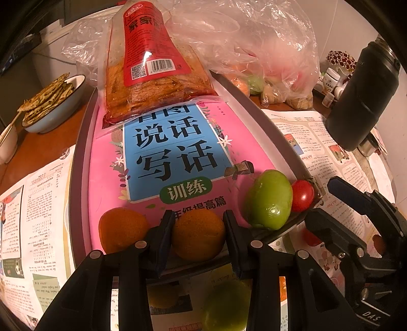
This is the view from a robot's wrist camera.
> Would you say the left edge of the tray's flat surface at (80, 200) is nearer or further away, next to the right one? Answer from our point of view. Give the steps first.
Normal (right, down, forward): (0.93, -0.31, 0.19)
Result: nearer
